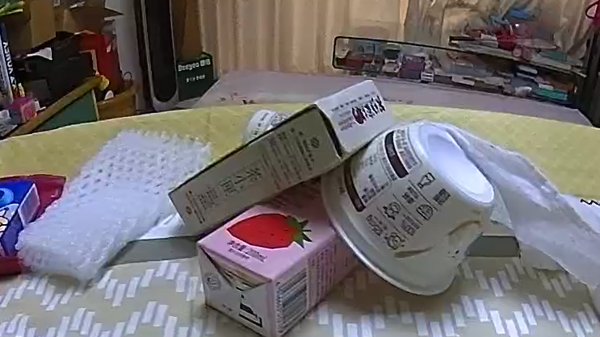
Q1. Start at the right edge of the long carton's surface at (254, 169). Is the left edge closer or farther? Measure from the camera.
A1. Farther.

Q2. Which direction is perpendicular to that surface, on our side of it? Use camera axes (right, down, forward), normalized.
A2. (-0.51, 0.22, -0.83)

